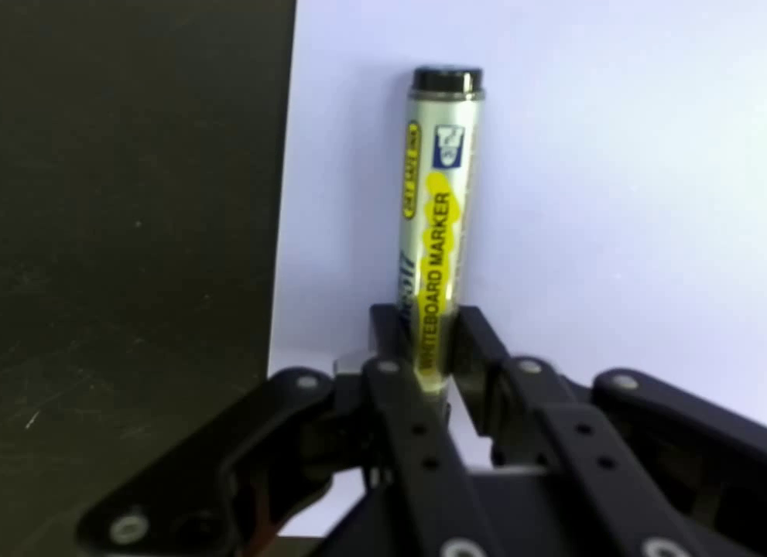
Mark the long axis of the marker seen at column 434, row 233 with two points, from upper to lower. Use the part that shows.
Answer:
column 448, row 66 and column 421, row 391
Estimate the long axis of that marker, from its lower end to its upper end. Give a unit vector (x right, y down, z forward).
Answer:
(0.04, -0.92, -0.38)
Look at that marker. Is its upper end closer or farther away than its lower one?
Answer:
Closer
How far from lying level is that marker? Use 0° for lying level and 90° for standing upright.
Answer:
2 degrees
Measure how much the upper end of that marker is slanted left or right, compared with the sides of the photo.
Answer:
5 degrees right
